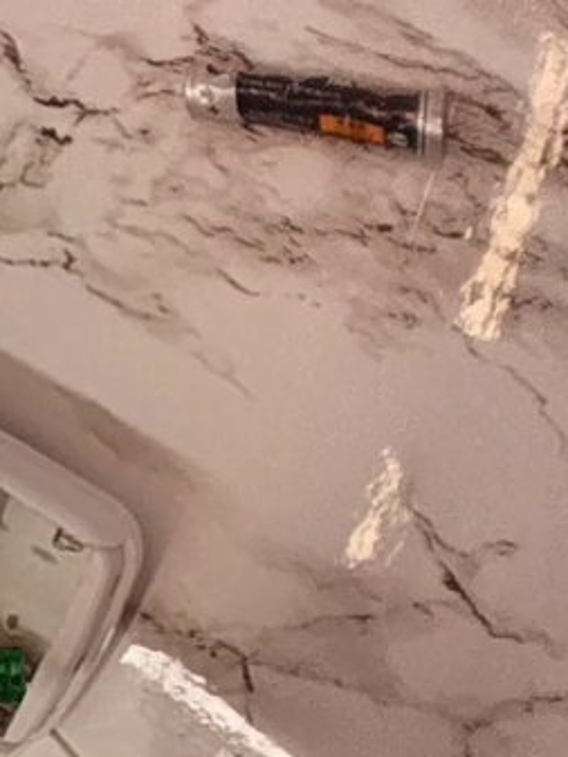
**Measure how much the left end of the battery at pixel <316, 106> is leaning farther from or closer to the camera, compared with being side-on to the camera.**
Farther by 11 degrees.

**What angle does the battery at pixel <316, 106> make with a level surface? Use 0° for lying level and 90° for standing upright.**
0 degrees.

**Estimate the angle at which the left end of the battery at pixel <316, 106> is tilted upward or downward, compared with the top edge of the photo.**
Up by 10 degrees.

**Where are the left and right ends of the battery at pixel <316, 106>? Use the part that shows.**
<185, 88> and <446, 132>

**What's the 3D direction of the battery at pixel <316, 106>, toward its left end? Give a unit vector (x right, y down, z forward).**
x=-0.95, y=-0.26, z=0.18

